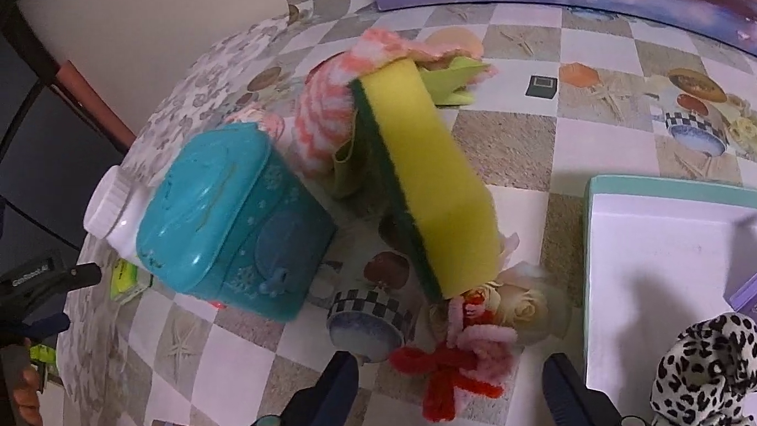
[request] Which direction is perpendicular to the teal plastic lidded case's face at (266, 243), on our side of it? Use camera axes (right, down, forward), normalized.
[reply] x=0.86, y=0.23, z=-0.46
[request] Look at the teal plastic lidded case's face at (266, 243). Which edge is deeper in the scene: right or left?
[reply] right
